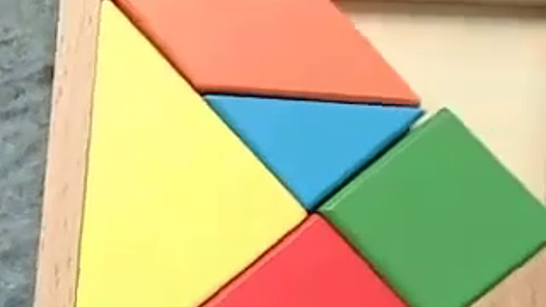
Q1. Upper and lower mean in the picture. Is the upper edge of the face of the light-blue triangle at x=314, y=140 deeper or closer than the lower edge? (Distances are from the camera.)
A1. Deeper

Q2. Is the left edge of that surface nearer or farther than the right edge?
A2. Nearer

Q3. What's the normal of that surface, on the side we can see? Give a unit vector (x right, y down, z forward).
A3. [0.20, -0.30, -0.93]

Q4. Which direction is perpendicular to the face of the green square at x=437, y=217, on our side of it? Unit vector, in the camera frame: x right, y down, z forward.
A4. [0.20, -0.29, -0.93]

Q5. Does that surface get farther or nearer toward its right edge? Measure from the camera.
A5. Farther

